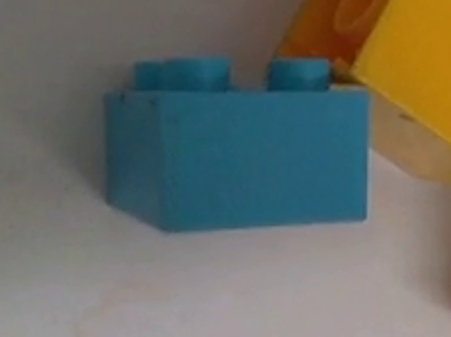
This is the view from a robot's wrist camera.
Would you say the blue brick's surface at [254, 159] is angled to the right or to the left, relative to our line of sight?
right
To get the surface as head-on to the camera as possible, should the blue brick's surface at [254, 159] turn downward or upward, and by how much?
turn it up by 4°
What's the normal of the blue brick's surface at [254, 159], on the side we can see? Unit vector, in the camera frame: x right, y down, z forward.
[0.34, 0.07, -0.94]
